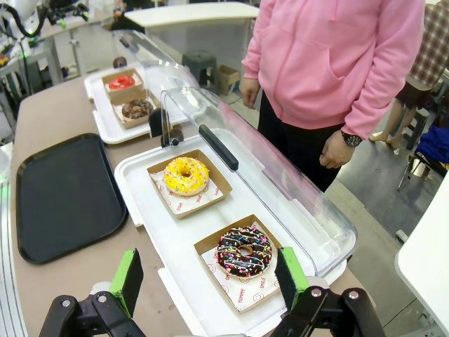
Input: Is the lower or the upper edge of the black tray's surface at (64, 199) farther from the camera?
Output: upper
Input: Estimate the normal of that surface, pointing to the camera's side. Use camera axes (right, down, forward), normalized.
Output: (0.05, -0.69, -0.72)
